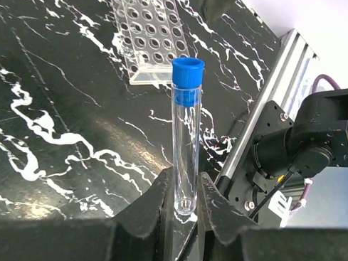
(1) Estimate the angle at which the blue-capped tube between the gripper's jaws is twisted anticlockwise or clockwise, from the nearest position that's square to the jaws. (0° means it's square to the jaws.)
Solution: 0°.
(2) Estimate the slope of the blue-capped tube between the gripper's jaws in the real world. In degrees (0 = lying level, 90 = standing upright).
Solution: 45°.
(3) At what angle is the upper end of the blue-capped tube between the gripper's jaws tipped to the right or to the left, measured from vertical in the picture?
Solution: To the right by 1°.
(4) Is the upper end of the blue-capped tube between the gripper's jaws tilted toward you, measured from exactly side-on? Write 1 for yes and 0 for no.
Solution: 1
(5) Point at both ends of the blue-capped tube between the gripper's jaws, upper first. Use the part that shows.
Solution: (187,58) and (185,215)
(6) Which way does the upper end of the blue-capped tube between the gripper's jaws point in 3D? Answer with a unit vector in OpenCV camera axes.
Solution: (-0.02, -0.81, -0.58)
